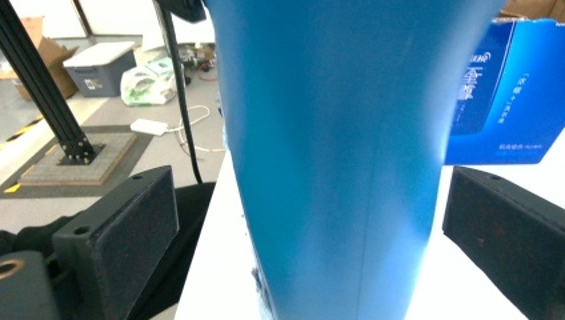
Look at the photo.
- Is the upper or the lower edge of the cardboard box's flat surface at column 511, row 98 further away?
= Lower.
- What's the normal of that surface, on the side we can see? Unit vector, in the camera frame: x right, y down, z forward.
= (-0.02, 0.63, -0.78)
